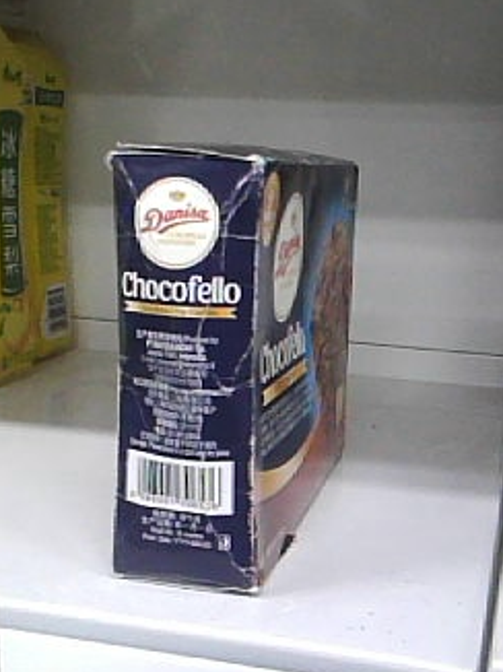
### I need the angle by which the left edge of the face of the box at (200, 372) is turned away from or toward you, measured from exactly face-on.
Away by 18°.

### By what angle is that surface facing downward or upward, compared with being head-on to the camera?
Down by 13°.

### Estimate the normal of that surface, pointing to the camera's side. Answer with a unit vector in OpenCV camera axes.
[-0.25, 0.18, -0.95]

